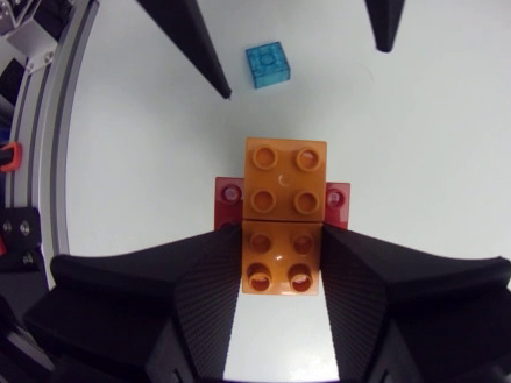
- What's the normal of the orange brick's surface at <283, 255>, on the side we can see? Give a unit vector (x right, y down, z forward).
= (-0.12, 0.07, -0.99)
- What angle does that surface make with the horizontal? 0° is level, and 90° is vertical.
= 9 degrees
